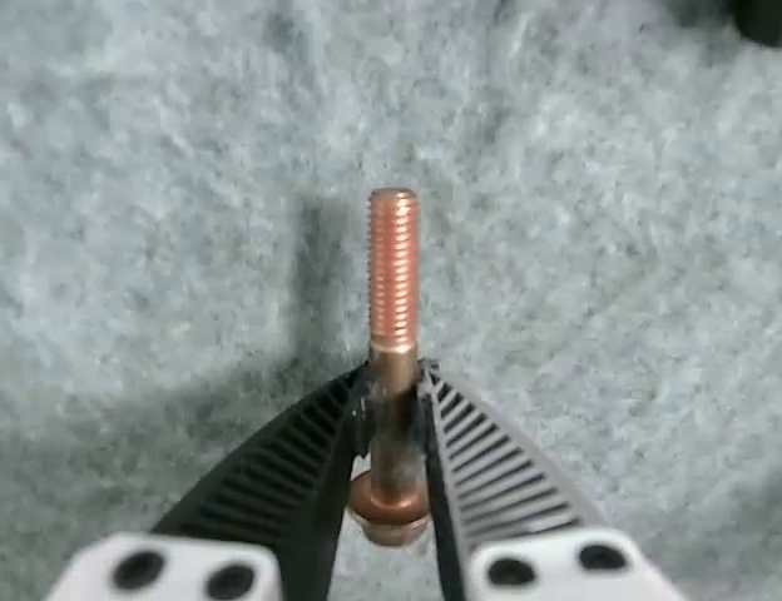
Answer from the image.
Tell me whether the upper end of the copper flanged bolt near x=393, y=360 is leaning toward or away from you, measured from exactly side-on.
Toward.
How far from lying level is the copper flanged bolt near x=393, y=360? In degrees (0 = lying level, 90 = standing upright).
6 deg.
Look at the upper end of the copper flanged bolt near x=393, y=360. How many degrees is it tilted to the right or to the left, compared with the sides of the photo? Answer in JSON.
{"direction": "none", "degrees": 0}
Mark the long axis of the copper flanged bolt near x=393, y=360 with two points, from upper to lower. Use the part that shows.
x=393, y=188 and x=394, y=545
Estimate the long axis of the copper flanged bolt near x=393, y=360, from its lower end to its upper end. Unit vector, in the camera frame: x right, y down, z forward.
[-0.01, -0.94, -0.34]
